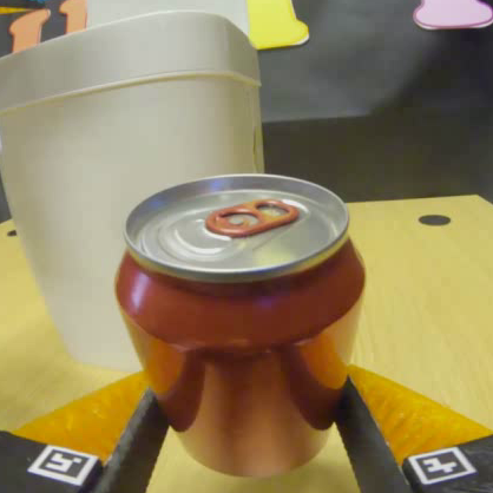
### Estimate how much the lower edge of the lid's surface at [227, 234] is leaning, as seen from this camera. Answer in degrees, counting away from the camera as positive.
-55

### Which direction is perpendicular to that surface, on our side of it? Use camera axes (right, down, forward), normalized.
(-0.06, -0.80, -0.60)

